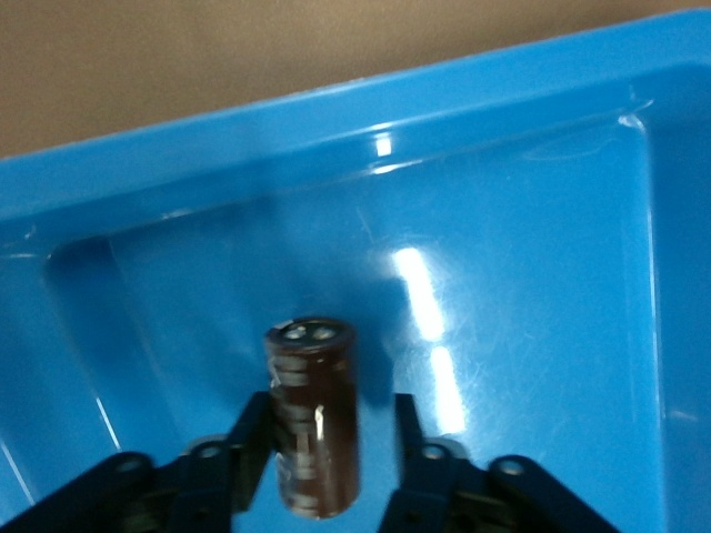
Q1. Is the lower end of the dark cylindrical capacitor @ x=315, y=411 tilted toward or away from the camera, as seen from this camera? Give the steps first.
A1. Ends: lower x=321, y=518; upper x=311, y=317
Axis, upper to lower (right, down, forward): (0.02, 0.98, 0.22)
Result: away from the camera

